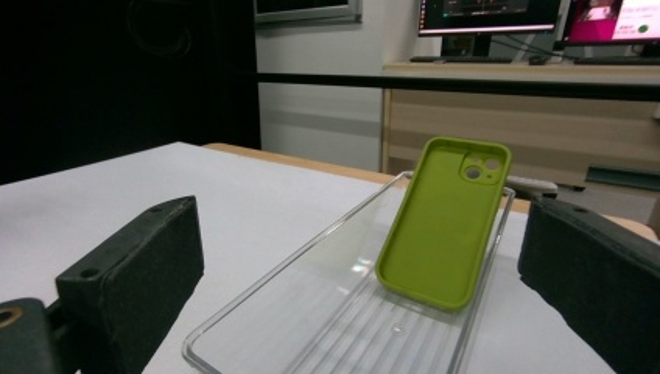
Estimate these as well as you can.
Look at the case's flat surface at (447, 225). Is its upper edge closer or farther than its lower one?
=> farther
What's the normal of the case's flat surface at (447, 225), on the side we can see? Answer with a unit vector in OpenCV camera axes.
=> (-0.30, -0.52, -0.80)
